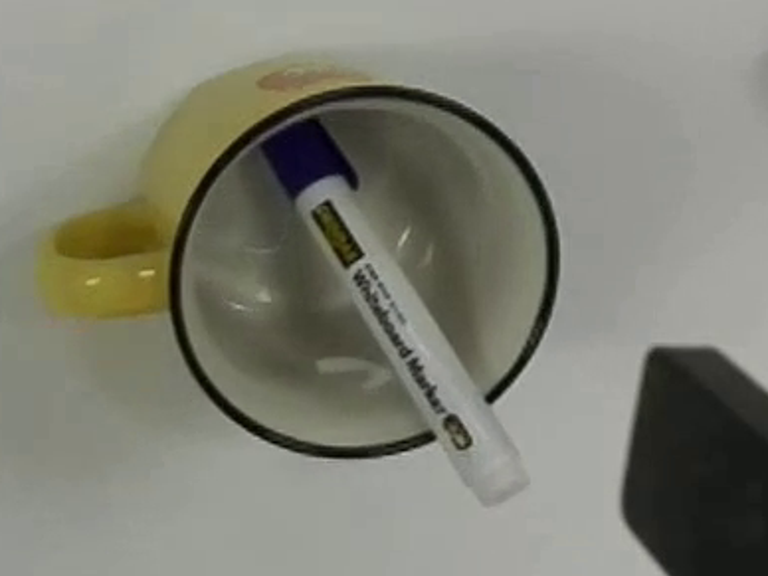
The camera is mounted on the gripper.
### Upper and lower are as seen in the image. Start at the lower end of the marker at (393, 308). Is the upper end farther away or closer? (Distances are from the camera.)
farther away

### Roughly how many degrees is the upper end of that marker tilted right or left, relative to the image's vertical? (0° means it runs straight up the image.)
31° left

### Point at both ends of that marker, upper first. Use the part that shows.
(284, 128) and (507, 497)

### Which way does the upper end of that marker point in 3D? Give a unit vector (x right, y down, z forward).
[-0.47, -0.81, 0.35]

